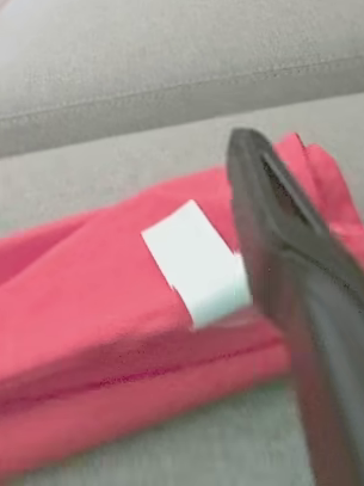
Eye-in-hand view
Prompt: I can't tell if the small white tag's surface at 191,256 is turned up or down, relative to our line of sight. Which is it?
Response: Up

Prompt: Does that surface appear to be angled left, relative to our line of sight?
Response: Yes

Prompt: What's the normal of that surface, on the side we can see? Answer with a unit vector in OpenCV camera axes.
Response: [-0.38, -0.72, -0.58]

